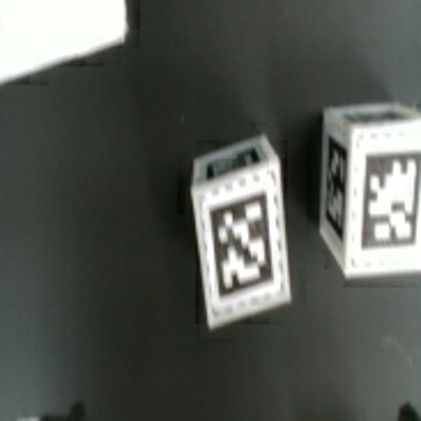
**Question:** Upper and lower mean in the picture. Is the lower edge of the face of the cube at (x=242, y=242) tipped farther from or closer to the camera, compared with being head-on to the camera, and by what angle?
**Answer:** 17 degrees farther.

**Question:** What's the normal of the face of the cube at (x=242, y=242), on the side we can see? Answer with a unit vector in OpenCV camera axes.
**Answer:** x=0.01, y=0.24, z=-0.97

